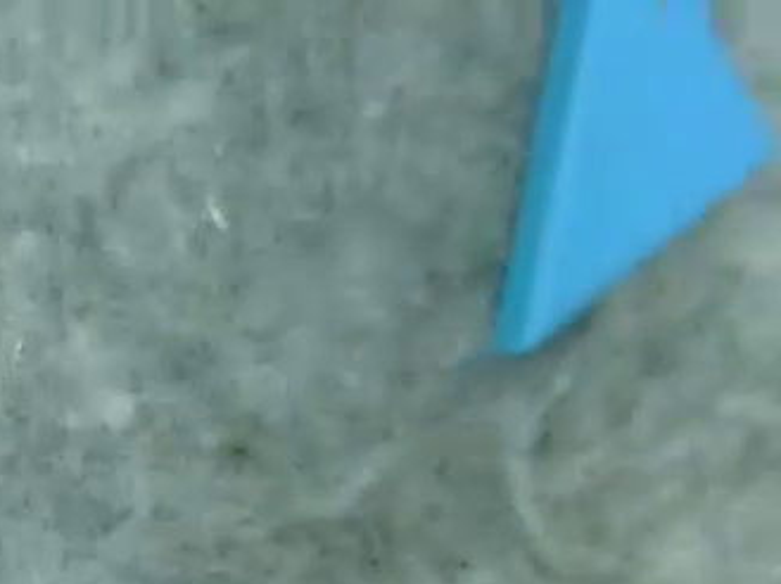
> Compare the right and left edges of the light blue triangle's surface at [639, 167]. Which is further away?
Right.
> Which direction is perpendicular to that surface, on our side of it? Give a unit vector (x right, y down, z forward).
[0.35, -0.01, -0.94]
